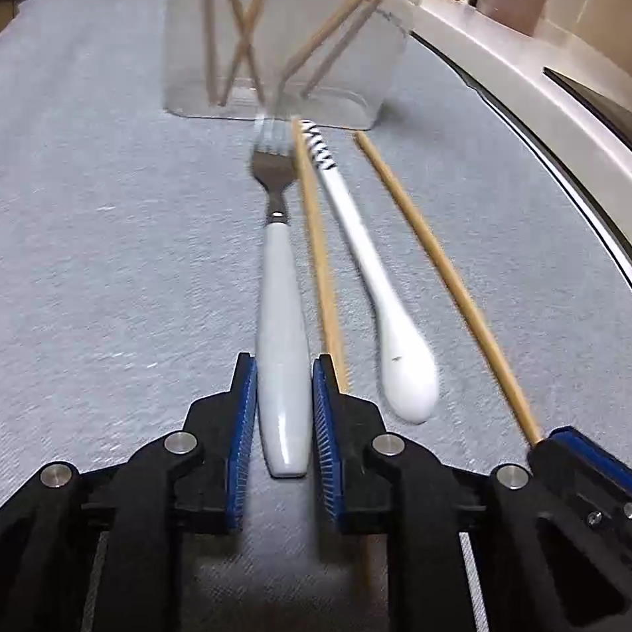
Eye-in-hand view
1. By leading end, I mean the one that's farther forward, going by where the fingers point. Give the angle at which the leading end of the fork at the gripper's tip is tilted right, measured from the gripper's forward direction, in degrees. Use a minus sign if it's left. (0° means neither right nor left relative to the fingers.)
-3
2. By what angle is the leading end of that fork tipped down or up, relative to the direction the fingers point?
30 deg up.
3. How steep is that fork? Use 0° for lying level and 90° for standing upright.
4 deg.
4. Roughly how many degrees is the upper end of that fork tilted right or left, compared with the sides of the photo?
3 deg left.
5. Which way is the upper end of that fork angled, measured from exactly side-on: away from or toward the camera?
Away.
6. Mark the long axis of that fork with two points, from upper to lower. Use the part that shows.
271,114 and 289,477
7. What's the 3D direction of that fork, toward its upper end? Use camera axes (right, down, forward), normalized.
[-0.09, -0.80, 0.60]
